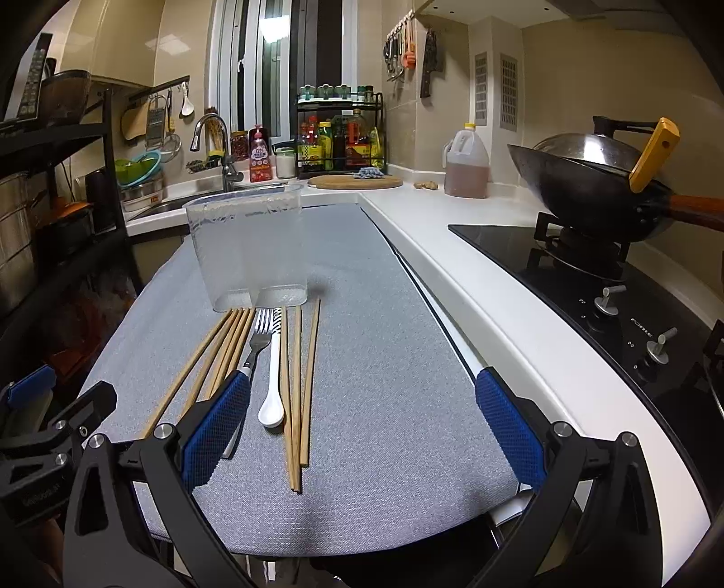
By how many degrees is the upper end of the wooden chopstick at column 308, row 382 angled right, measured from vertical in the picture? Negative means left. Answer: 5
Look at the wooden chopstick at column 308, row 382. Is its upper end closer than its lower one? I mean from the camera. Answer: nope
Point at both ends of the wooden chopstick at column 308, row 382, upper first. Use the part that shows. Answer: column 317, row 298 and column 303, row 466
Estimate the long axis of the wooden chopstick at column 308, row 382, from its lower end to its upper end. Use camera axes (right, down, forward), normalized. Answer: x=-0.07, y=-0.52, z=0.85
